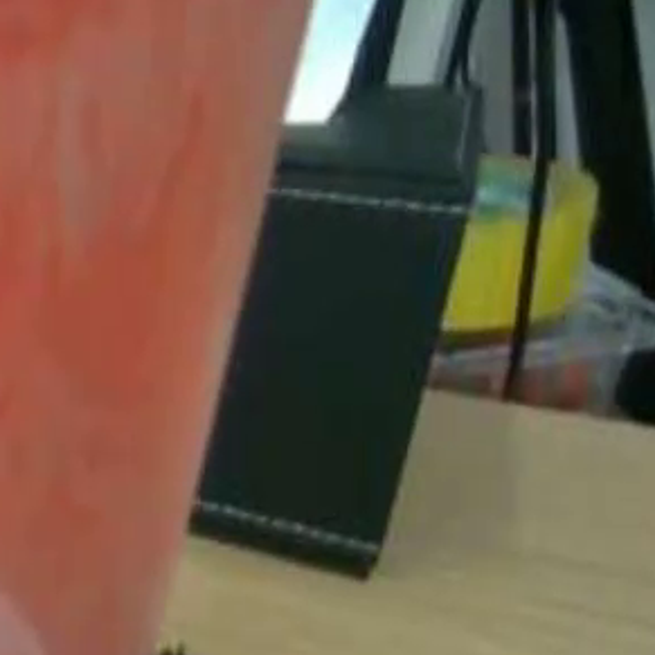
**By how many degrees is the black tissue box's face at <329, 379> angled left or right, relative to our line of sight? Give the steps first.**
Normal (right, down, forward): (0.08, 0.28, -0.96)
Result: 5 deg right.

